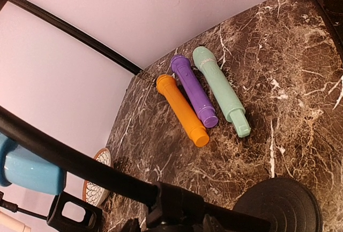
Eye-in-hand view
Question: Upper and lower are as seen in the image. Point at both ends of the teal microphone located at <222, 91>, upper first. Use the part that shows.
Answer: <196, 48> and <246, 136>

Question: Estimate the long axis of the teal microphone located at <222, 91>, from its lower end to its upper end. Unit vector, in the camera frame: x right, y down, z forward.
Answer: x=-0.17, y=-0.72, z=0.68

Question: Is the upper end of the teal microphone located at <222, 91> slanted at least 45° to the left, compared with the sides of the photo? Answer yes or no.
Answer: No

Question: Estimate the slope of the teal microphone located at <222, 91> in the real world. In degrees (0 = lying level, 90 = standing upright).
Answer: 5°

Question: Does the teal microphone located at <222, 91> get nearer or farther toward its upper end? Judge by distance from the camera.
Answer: Farther

